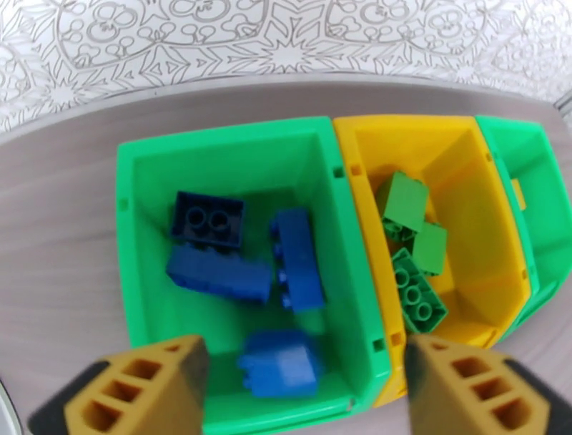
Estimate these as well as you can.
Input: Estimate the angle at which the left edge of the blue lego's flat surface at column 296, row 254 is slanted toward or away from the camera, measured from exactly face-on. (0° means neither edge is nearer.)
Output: Toward the camera by 8 degrees.
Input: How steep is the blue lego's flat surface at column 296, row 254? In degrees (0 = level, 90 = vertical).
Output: 2 degrees.
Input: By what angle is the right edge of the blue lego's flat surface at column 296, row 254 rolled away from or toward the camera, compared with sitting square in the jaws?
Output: Away from the camera by 8 degrees.
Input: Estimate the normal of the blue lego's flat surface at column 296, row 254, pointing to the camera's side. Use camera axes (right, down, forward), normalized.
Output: [0.10, -0.25, -0.96]
